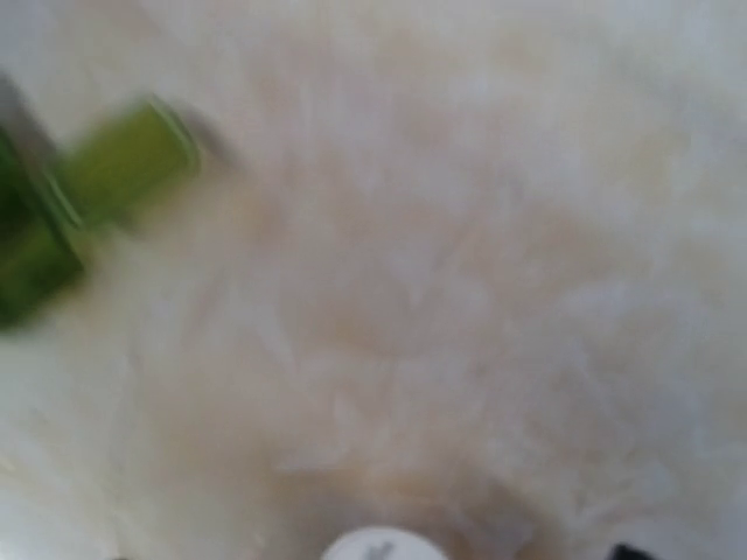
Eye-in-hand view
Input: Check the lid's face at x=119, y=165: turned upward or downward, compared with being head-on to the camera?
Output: Up.
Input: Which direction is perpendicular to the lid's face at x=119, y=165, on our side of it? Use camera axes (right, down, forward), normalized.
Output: (0.07, -0.35, -0.93)
